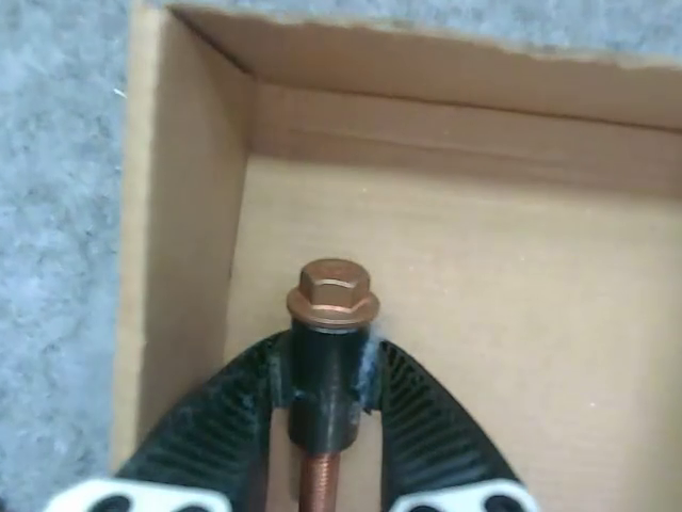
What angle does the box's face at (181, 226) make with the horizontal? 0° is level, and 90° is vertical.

87°

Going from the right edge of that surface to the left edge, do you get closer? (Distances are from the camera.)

yes

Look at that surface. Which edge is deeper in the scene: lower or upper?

the lower edge

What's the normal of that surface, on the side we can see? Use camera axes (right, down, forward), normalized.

[0.99, 0.15, -0.05]

